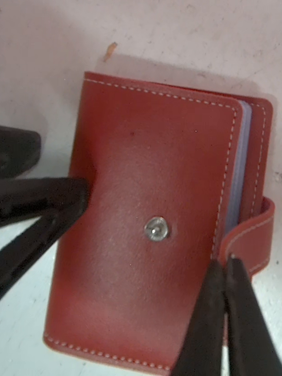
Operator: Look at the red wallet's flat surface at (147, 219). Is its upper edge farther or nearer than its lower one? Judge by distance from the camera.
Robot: Nearer.
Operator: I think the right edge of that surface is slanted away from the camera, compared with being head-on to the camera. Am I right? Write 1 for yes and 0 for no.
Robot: 0
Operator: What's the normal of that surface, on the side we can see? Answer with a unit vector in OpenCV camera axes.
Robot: (-0.30, 0.21, -0.93)
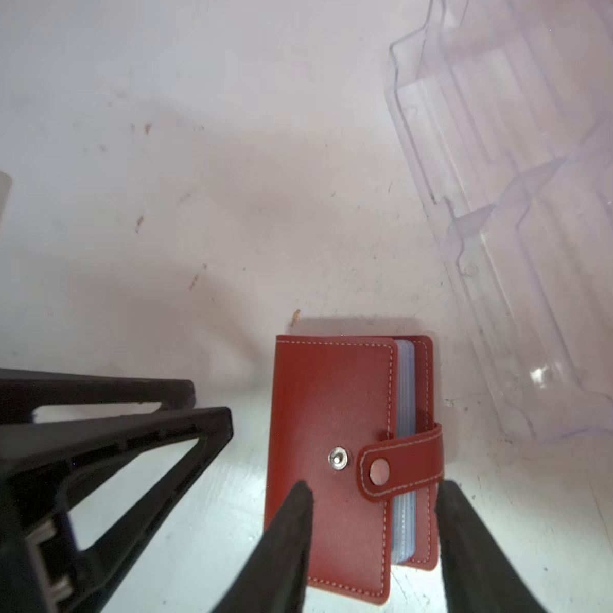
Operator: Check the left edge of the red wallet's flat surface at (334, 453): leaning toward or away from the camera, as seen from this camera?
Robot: Away.
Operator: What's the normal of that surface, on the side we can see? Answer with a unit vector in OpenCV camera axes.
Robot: (-0.48, -0.16, -0.87)
